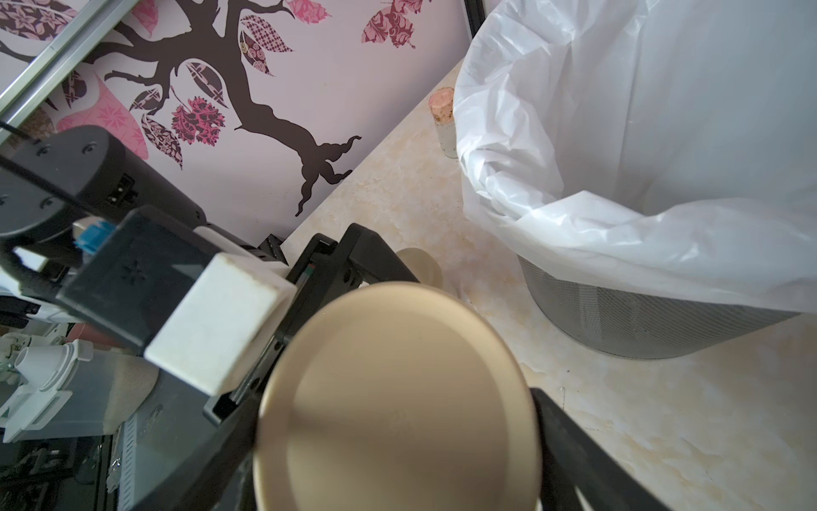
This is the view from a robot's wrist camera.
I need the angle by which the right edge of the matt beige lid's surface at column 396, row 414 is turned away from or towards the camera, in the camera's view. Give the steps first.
Normal (right, down, forward): (0.00, -0.25, -0.97)
Result: 2 degrees towards the camera
